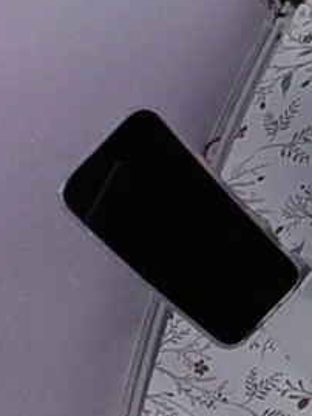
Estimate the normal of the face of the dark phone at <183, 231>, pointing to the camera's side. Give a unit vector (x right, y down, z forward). (0.10, 0.29, -0.95)
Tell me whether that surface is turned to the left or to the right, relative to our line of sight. right
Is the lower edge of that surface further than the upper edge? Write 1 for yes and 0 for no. 1
